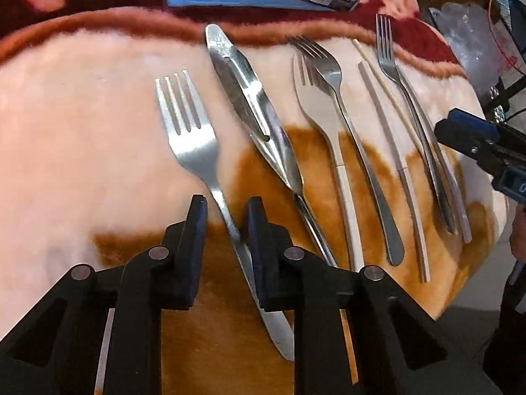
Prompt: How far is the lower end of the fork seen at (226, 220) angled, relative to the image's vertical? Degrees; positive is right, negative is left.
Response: 23

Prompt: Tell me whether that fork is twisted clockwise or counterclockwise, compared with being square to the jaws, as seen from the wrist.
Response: counterclockwise

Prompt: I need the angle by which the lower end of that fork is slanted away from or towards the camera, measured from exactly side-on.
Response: away by 2°

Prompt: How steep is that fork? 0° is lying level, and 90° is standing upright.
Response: 0°

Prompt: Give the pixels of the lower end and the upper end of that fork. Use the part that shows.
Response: (292, 360) and (168, 73)

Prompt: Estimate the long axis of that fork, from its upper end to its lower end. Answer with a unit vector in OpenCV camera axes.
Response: (0.41, 0.91, 0.00)

